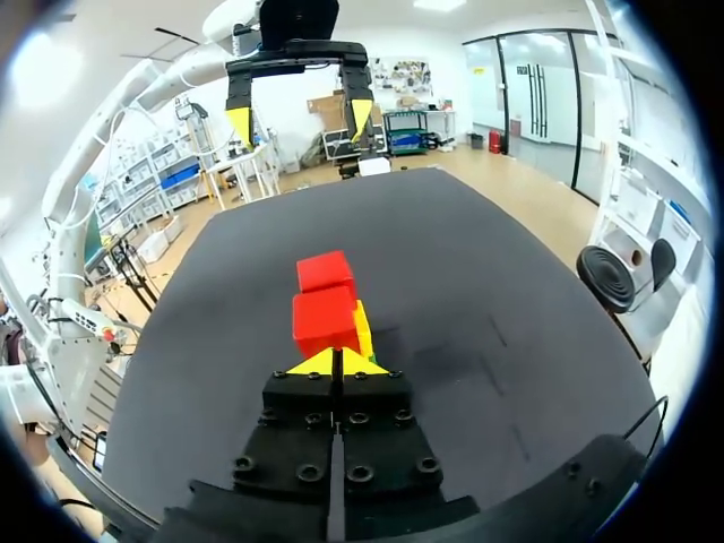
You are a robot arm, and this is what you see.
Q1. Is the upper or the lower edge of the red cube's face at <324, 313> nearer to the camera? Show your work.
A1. Normal (right, down, forward): x=-0.10, y=-0.79, z=-0.60
Result: lower

